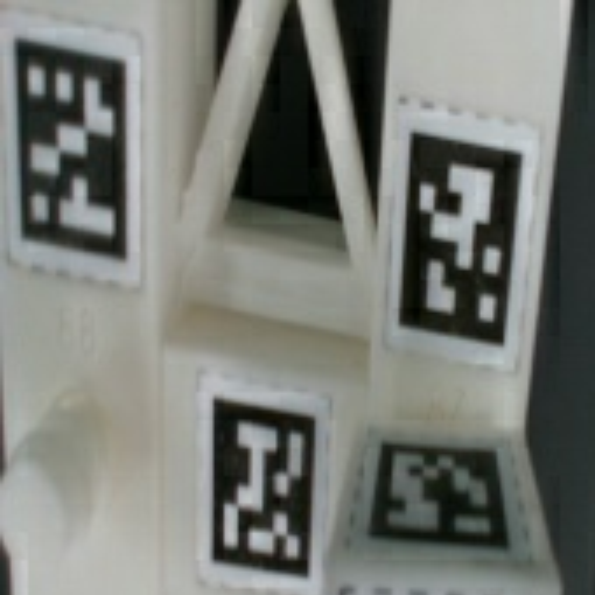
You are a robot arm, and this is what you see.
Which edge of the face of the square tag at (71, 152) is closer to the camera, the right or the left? Right.
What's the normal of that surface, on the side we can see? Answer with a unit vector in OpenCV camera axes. (-0.14, 0.22, -0.97)
